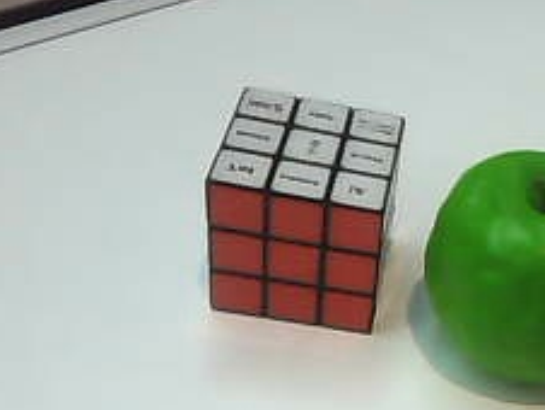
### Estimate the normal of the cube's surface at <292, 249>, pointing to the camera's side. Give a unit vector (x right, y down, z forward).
[-0.20, 0.61, -0.77]

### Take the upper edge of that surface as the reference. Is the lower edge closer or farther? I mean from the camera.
Farther

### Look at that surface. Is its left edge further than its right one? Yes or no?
Yes

